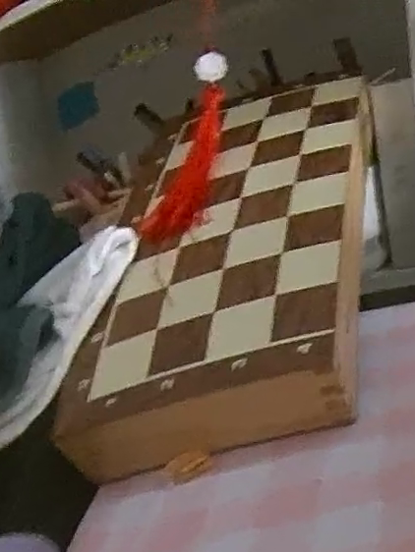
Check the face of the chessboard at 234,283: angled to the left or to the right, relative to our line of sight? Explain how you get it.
Normal (right, down, forward): x=-0.37, y=-0.71, z=-0.59
Result: Left
